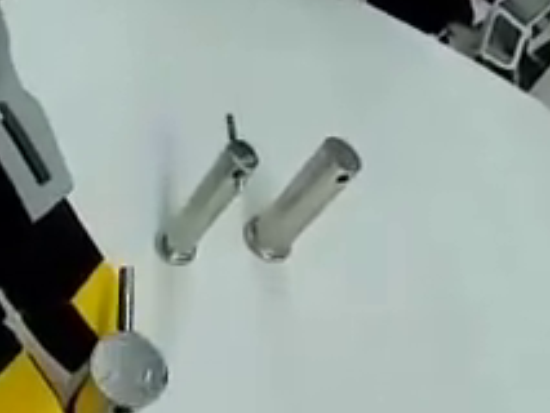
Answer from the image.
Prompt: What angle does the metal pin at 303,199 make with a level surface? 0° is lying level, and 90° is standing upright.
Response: 89 degrees

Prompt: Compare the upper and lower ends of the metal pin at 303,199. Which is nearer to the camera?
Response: Upper

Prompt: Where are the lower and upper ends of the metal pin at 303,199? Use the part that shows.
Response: 255,253 and 349,145

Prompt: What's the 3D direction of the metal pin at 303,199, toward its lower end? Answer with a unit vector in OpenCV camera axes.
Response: (-0.52, 0.61, 0.60)

